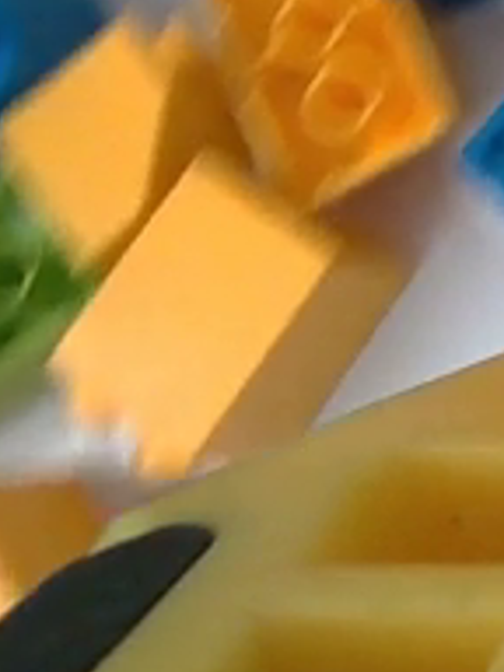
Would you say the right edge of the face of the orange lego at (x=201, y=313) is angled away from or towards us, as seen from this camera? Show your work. Normal (right, down, forward): [-0.48, -0.06, -0.88]
Result: Towards us
